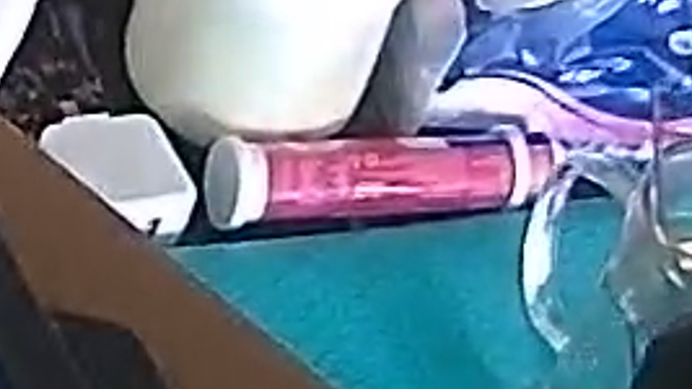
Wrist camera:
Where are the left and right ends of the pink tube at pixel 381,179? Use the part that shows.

203,186 and 558,169

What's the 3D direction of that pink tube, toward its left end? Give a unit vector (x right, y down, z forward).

[-0.88, 0.01, -0.48]

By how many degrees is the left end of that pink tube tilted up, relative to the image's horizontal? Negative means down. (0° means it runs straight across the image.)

-3

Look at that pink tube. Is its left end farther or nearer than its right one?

Nearer.

